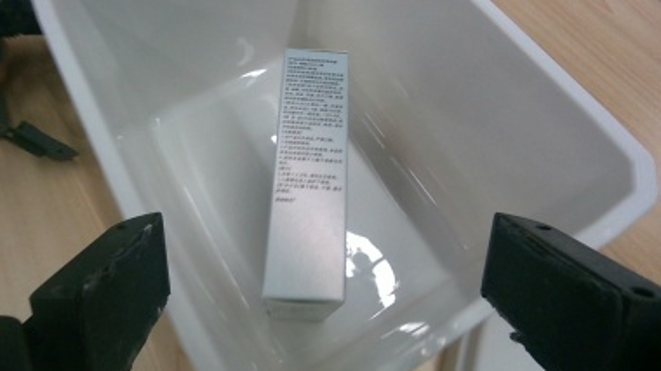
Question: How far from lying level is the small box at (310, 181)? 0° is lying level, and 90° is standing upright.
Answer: 2 degrees

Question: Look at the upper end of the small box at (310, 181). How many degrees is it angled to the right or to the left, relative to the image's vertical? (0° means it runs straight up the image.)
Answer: right by 3 degrees

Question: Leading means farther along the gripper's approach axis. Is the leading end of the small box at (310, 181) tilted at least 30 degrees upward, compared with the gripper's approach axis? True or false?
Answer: true

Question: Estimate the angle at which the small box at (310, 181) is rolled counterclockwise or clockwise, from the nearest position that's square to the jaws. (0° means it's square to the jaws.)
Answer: CW by 4 degrees

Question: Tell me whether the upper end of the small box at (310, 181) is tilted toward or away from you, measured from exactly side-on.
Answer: away

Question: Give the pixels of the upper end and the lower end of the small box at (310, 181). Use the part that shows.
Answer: (316, 50) and (303, 307)

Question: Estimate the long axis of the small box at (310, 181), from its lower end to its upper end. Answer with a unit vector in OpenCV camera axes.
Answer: [0.03, -0.92, 0.39]

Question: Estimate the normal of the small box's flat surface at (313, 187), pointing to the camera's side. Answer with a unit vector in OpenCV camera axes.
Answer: [0.10, -0.38, -0.92]

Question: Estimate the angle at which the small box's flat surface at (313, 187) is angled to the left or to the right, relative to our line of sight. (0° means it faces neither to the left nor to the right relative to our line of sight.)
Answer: right by 3 degrees

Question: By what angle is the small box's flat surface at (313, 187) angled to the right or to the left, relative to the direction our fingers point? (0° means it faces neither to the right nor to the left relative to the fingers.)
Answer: left by 1 degree

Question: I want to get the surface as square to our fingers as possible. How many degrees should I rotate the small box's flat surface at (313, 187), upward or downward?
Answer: turn it down by 37 degrees

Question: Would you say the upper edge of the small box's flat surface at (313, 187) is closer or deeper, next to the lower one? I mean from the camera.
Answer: deeper

